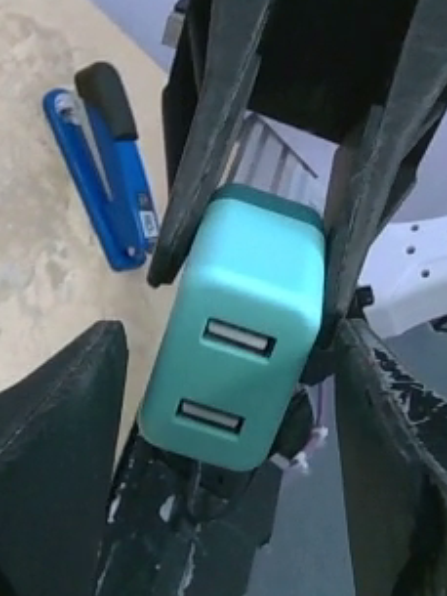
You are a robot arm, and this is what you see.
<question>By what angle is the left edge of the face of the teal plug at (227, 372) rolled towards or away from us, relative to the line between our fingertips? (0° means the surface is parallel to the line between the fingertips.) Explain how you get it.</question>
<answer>Normal (right, down, forward): [-0.13, 0.47, -0.87]
Line between the fingertips: [1.00, 0.00, -0.05]
Result: 5° away from us</answer>
